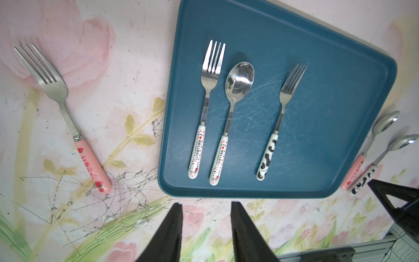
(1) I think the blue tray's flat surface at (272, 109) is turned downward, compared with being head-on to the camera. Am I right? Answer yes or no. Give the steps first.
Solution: Normal (right, down, forward): [0.22, 0.34, -0.91]
Result: yes
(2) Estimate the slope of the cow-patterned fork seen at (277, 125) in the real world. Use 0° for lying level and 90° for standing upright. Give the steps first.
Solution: Ends: upper (297, 63); lower (259, 180)
Axis, lower to upper (right, down, forward): [0.23, -0.95, -0.23]
Up: [0.21, 0.35, -0.91]
Result: 4 degrees
